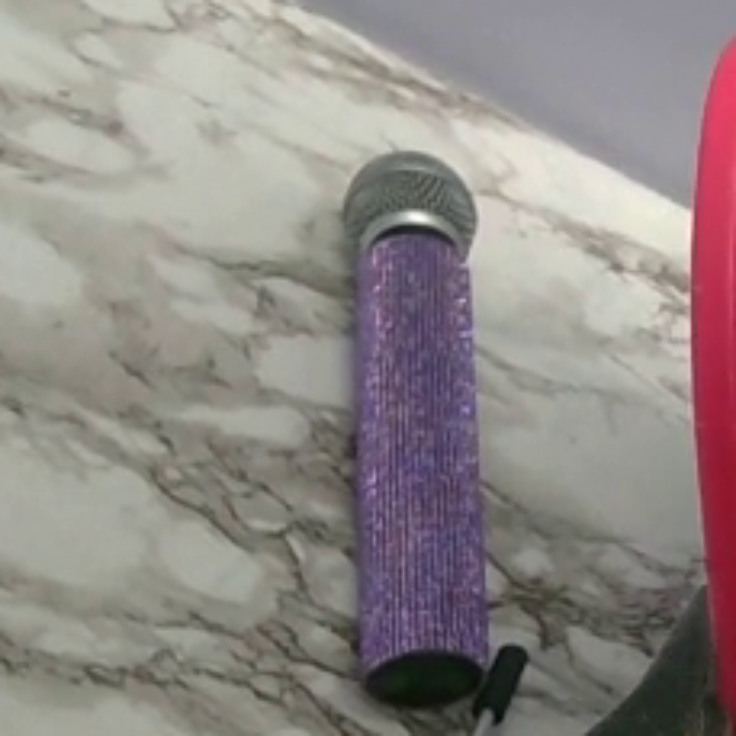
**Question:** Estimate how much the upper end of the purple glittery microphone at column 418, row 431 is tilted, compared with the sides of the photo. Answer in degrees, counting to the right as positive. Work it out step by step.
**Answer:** Ends: upper column 409, row 153; lower column 428, row 706
Result: -2

